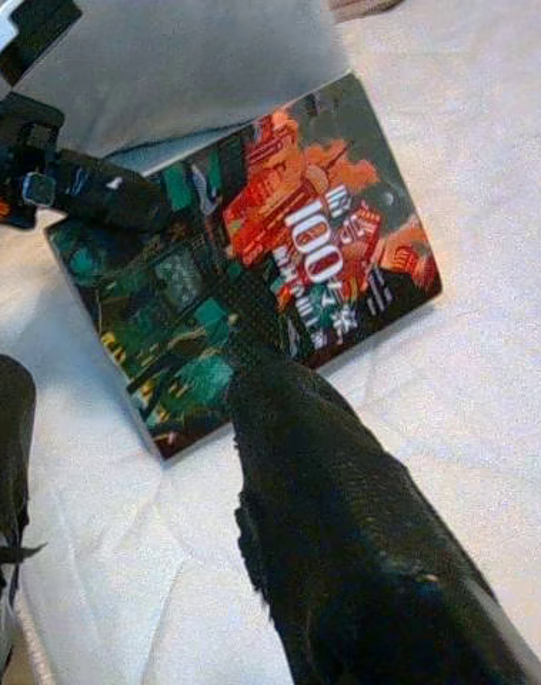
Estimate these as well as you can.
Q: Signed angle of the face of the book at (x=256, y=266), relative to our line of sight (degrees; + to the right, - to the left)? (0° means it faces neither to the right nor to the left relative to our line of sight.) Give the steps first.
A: Normal (right, down, forward): [0.44, 0.11, -0.89]
Result: 25
